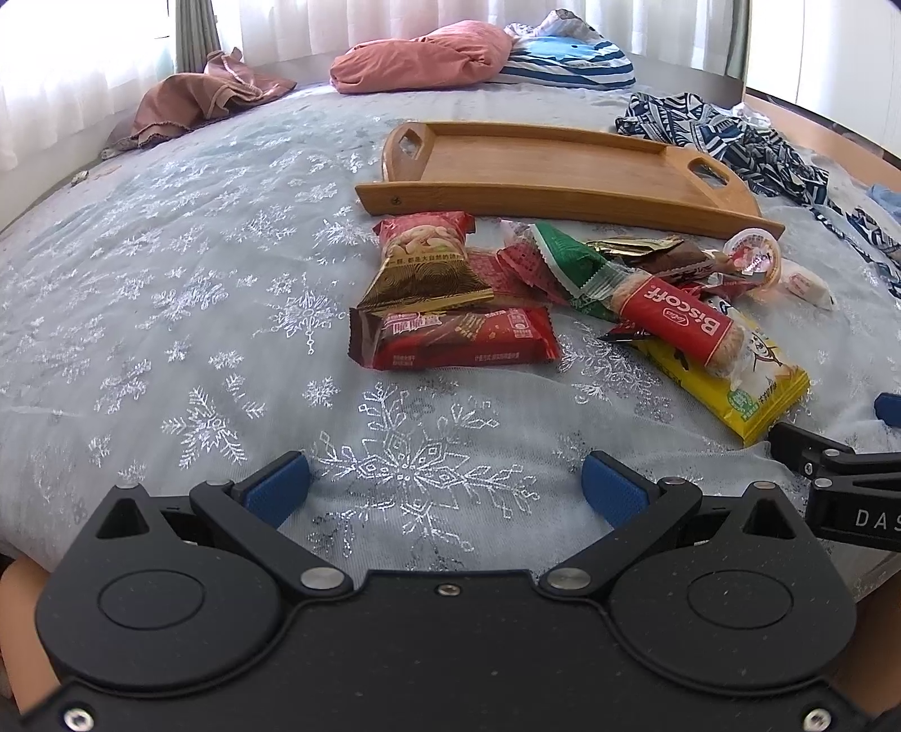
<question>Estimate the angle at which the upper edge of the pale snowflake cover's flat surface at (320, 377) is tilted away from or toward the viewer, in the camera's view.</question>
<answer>45° away from the viewer</answer>
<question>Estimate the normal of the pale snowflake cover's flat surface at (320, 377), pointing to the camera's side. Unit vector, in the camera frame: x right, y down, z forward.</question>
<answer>(-0.02, -0.71, -0.70)</answer>
